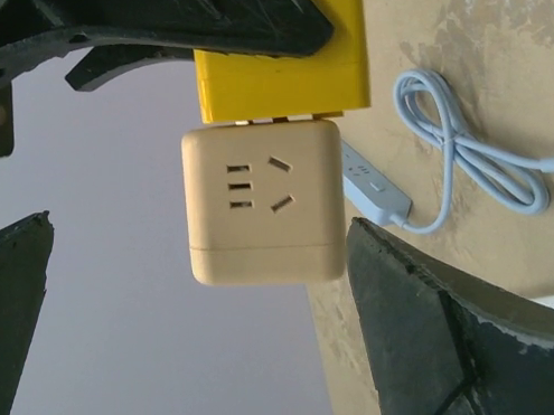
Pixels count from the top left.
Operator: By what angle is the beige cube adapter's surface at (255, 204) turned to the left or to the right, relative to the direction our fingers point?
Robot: 8° left
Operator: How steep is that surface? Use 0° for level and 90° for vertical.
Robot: 66°
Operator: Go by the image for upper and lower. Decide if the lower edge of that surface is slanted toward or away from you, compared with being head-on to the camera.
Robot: away
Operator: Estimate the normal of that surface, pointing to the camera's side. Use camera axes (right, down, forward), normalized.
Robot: (0.01, 0.20, -0.98)
